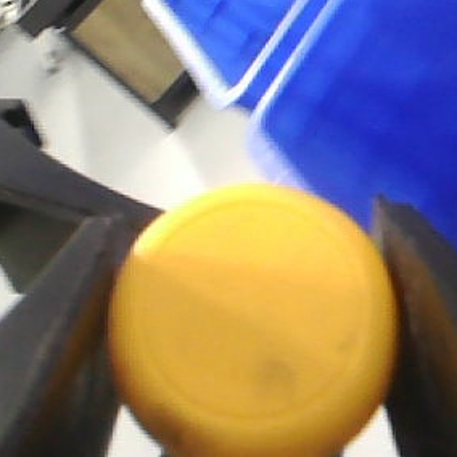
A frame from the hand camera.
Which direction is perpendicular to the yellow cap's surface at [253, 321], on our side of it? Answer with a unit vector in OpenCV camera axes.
x=0.02, y=-0.41, z=-0.91

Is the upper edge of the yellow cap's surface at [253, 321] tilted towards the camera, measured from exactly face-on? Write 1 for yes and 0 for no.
0

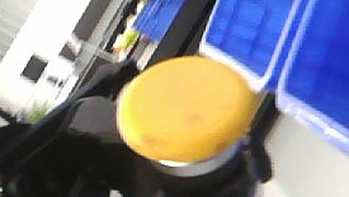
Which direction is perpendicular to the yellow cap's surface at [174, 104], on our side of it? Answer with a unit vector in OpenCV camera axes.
x=-0.14, y=-0.68, z=-0.72

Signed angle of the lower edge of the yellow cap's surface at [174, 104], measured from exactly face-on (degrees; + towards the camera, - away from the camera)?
43

